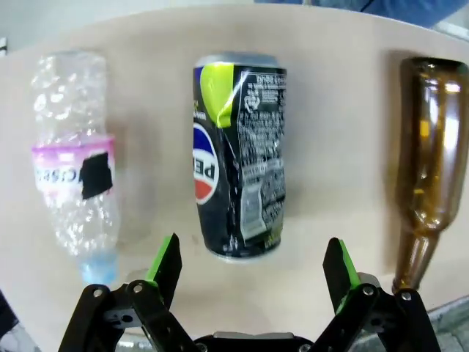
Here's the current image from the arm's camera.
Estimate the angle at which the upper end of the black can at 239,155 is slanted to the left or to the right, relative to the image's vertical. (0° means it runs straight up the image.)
2° left
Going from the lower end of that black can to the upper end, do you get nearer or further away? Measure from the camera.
nearer
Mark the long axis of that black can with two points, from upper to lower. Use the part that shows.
236,52 and 242,257
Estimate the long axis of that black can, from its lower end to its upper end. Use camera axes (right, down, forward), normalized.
[-0.04, -0.94, -0.34]
